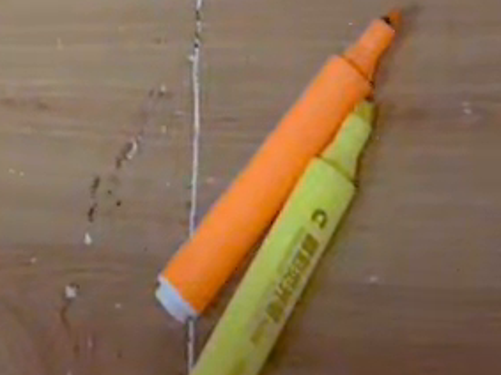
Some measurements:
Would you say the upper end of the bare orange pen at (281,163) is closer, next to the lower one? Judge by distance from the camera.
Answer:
no
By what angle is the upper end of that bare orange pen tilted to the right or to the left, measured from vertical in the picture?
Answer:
to the right by 37°
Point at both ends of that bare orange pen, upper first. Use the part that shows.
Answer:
(393,16) and (168,313)
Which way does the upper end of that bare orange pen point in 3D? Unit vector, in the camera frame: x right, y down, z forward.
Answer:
[0.64, -0.76, 0.13]
